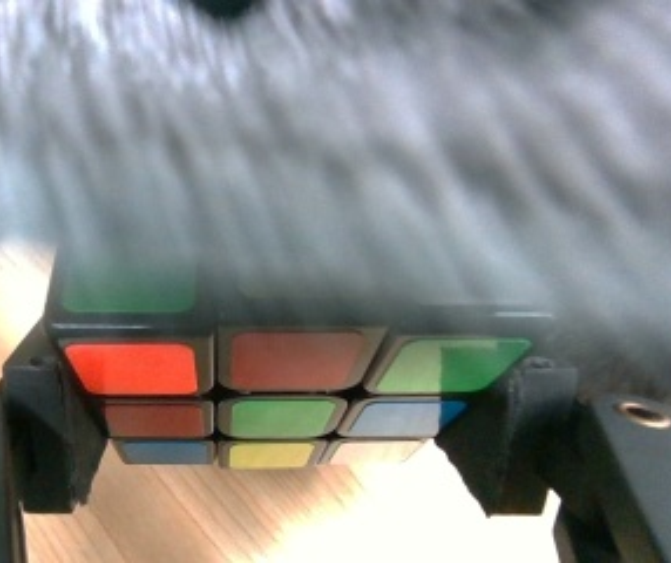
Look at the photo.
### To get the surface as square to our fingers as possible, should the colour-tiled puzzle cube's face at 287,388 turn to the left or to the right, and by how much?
turn it 1 deg to the left

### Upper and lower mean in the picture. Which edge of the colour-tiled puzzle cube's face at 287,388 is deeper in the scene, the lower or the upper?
the lower edge

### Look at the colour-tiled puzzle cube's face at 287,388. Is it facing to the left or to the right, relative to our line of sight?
to the right

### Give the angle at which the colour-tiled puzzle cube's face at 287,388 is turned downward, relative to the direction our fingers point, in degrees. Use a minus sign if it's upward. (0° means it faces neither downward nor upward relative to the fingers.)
32

